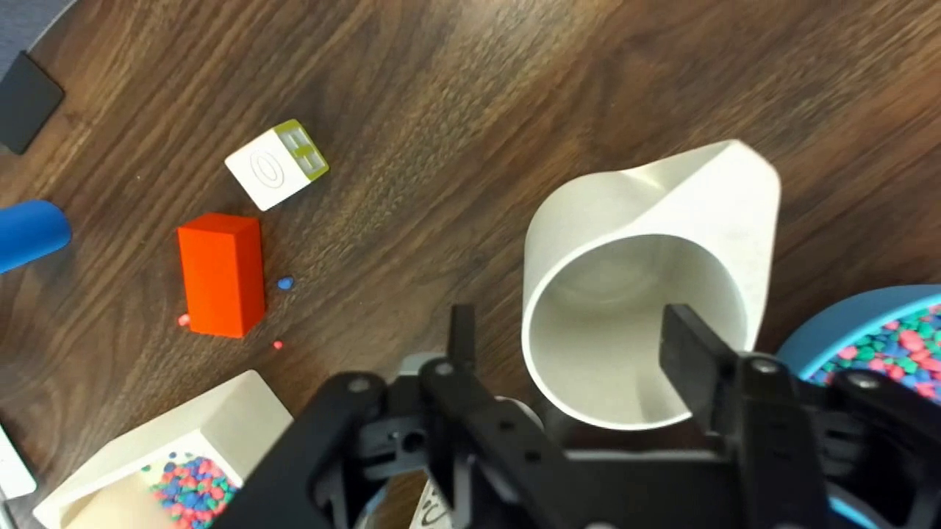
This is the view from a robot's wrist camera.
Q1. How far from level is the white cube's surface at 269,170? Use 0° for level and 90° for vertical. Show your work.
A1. Normal (right, down, forward): [-0.09, 0.41, -0.91]
Up: [-0.10, 0.38, -0.92]
Result: 2°

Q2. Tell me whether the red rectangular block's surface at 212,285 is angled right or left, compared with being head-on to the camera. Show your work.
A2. Normal (right, down, forward): [-0.09, 0.39, -0.92]
Result: Left

